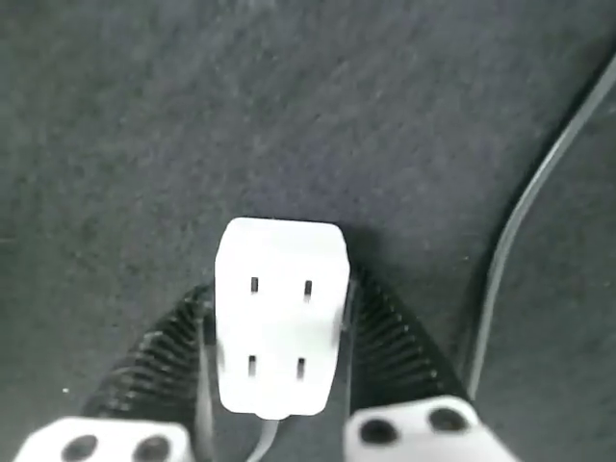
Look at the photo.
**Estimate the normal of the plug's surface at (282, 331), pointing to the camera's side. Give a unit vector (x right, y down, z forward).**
(-0.01, 0.49, -0.87)

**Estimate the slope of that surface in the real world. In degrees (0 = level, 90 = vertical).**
2 deg.

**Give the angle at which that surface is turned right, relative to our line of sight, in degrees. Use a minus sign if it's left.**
-5

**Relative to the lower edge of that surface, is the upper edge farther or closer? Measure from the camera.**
Closer.

